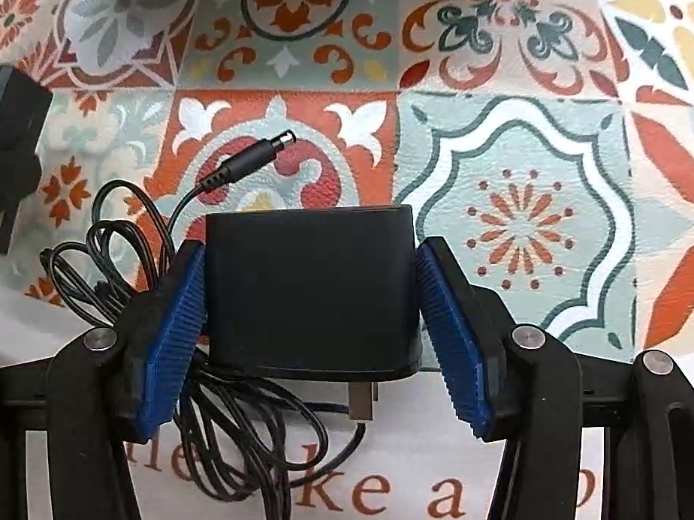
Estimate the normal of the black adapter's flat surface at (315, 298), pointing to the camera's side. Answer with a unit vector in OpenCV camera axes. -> [-0.09, -0.04, -1.00]
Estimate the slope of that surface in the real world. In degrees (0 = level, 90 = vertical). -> 4°.
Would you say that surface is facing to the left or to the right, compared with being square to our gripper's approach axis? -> Left.
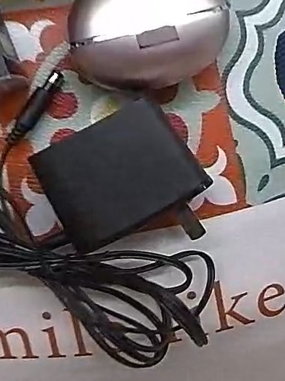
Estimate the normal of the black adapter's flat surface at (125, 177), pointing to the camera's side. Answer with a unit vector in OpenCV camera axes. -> [0.03, 0.05, -1.00]
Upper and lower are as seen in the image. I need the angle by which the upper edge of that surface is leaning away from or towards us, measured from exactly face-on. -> Towards by 1°.
